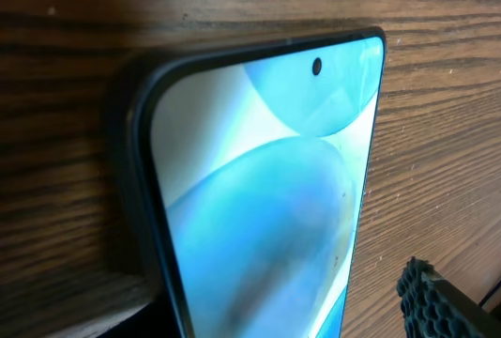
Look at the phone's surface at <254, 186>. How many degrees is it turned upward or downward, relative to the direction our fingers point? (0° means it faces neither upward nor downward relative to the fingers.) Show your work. Normal (right, down, forward): [0.52, 0.37, -0.77]
Fingers: [0.15, -0.44, 0.89]
Result: 2 degrees down
